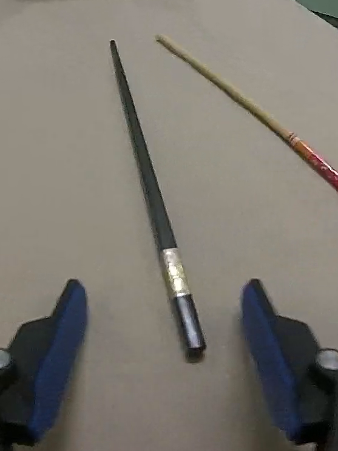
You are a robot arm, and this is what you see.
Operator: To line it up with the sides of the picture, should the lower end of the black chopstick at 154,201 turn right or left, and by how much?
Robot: turn it left by 15°
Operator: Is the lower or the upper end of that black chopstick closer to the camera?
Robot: the lower end
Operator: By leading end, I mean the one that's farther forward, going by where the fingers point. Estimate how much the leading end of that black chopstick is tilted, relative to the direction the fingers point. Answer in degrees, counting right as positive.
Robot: -14
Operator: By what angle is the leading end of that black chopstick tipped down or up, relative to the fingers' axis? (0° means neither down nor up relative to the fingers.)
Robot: up by 33°
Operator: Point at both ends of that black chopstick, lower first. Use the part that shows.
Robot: 198,361 and 111,40
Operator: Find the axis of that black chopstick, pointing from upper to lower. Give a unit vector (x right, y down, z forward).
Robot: x=0.22, y=0.77, z=-0.60
